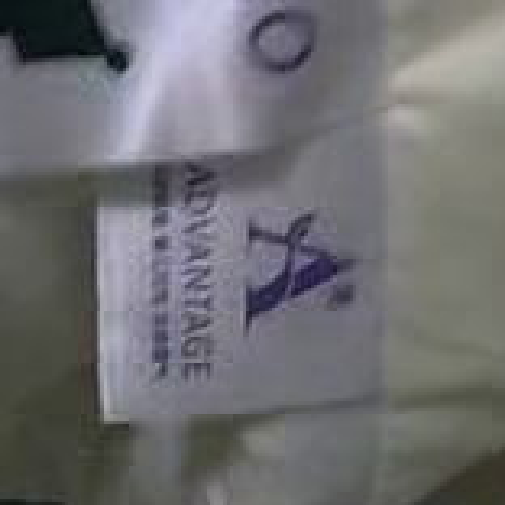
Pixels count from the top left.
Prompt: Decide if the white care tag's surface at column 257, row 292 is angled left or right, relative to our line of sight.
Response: right

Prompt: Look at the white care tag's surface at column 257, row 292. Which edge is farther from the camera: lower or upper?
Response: the lower edge

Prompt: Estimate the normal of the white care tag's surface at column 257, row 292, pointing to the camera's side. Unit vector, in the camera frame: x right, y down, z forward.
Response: [0.22, 0.44, -0.87]

